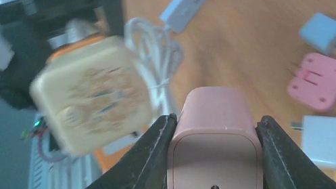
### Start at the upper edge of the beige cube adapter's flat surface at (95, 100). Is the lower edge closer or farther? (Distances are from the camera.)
Farther

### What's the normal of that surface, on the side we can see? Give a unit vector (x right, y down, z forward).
[0.24, 0.32, -0.92]

